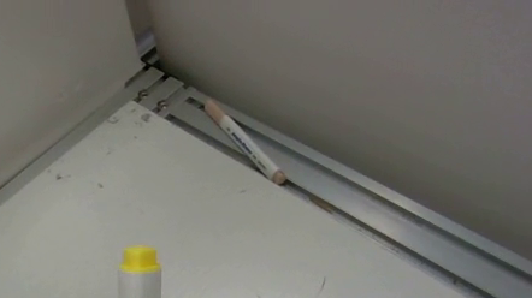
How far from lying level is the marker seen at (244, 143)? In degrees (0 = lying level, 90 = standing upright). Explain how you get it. Ends: upper (205, 102); lower (282, 183)
Axis, lower to upper (right, down, forward): x=-0.58, y=-0.59, z=0.57
Up: x=-0.03, y=-0.71, z=-0.70
Result: 2 deg
